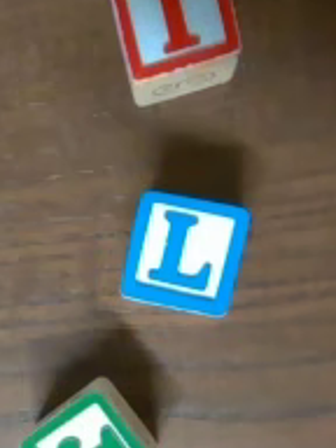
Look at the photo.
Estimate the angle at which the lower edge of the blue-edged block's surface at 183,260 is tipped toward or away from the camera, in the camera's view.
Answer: 2 degrees toward the camera.
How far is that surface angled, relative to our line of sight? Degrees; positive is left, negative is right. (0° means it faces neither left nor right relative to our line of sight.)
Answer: -1
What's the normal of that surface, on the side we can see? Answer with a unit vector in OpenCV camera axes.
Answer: (0.00, -0.08, -1.00)
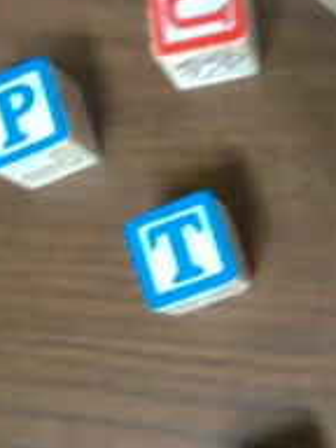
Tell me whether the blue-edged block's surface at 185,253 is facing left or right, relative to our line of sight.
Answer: Left.
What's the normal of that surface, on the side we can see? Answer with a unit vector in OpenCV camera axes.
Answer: (-0.27, -0.16, -0.95)
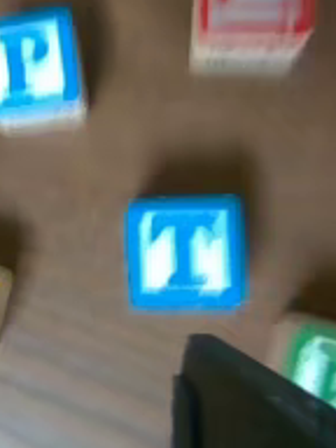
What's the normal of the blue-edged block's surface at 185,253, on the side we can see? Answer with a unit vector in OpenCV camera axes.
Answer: (-0.01, -0.02, -1.00)
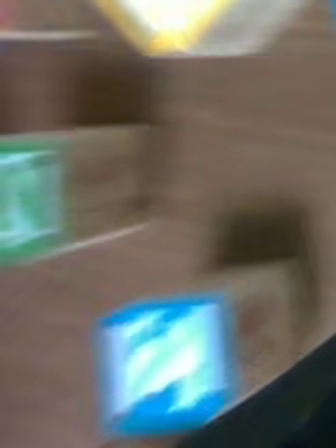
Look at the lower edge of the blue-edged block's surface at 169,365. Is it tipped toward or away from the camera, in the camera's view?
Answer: Away from the camera.
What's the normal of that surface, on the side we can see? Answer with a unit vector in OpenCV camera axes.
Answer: (-0.65, 0.17, -0.74)
